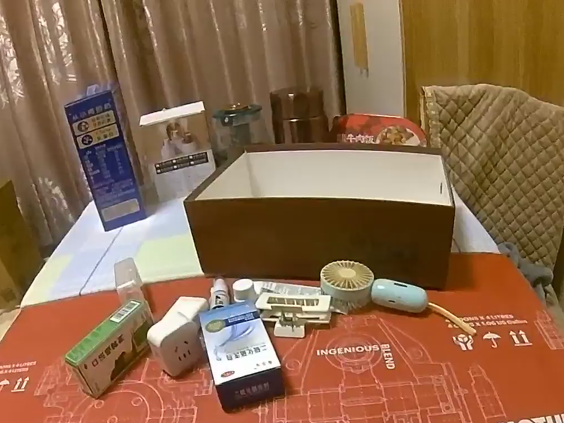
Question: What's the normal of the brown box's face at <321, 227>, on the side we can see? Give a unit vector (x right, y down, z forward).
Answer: (-0.25, 0.44, -0.86)

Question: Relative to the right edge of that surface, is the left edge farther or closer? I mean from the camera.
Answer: Farther

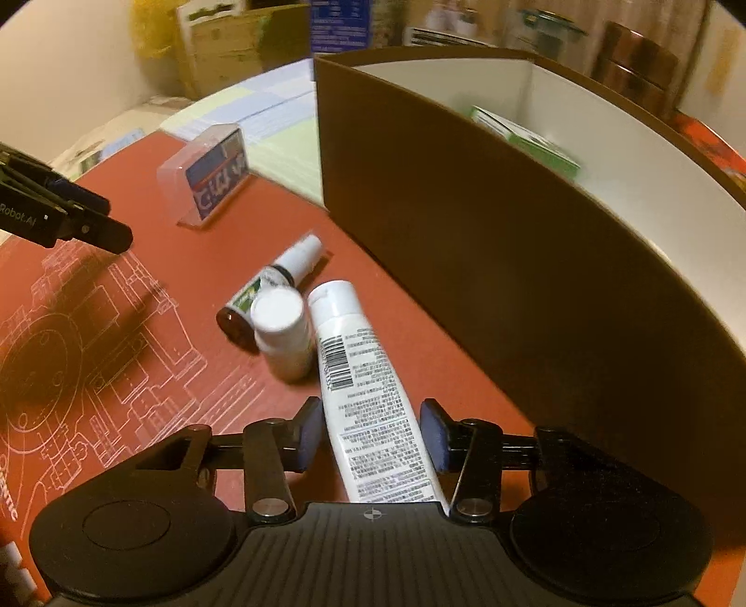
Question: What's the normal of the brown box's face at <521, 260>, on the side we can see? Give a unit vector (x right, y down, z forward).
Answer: (-0.80, 0.47, -0.36)

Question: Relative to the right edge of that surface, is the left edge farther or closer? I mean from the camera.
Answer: Farther

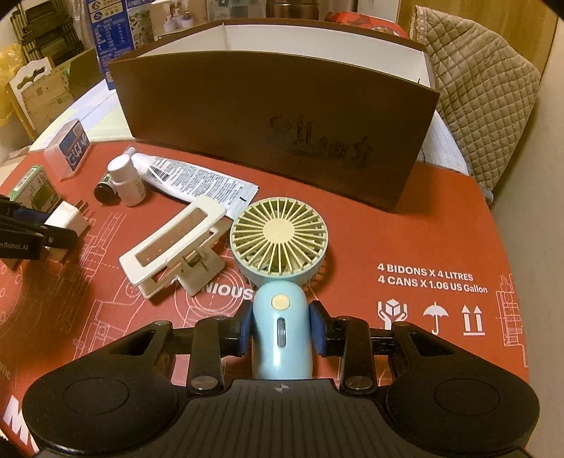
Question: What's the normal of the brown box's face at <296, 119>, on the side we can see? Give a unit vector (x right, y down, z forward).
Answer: (-0.42, 0.73, -0.54)

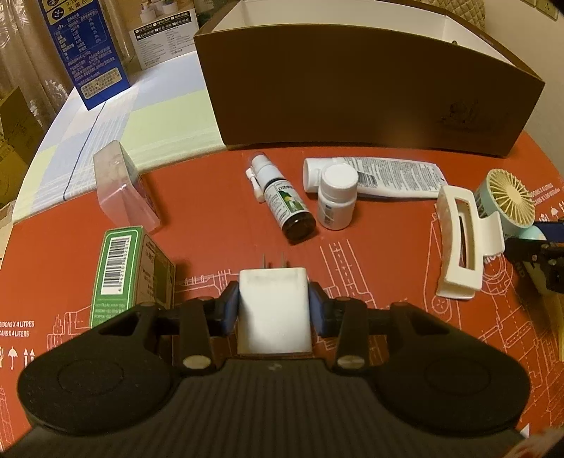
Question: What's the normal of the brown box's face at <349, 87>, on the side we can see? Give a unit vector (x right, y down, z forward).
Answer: (-0.02, 0.87, -0.49)

